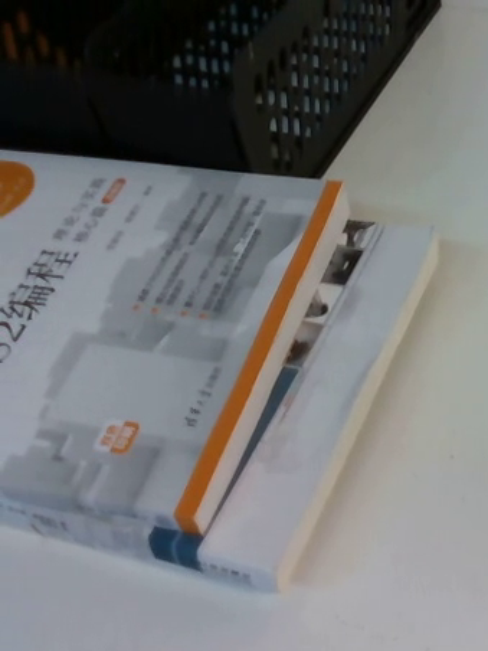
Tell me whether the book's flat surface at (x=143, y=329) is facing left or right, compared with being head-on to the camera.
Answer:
Left.
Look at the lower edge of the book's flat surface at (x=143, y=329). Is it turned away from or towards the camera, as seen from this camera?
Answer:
Towards the camera.
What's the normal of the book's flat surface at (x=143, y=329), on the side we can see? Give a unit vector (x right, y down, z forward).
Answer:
x=-0.24, y=-0.64, z=-0.73
